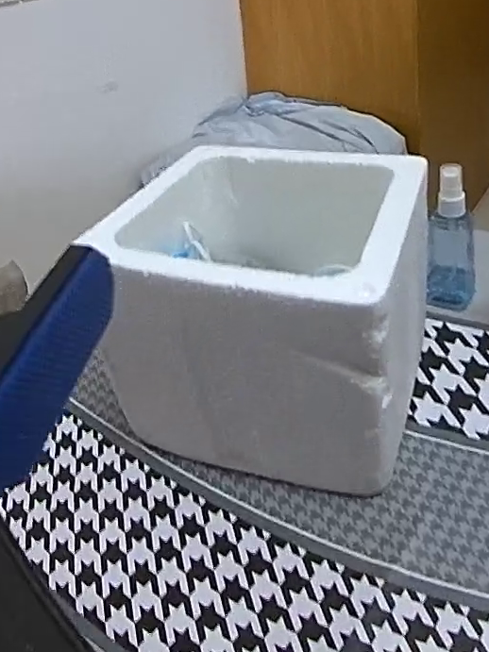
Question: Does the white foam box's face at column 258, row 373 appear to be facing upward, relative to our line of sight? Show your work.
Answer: Normal (right, down, forward): (-0.38, 0.61, -0.70)
Result: No

